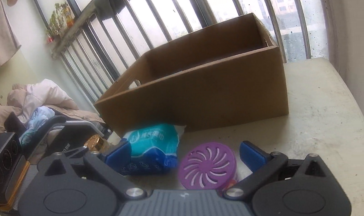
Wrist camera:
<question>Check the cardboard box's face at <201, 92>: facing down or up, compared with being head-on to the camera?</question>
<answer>Down</answer>
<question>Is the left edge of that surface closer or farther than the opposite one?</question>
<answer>Farther</answer>
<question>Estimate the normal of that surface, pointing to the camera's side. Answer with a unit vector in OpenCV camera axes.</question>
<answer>x=-0.24, y=0.64, z=-0.73</answer>
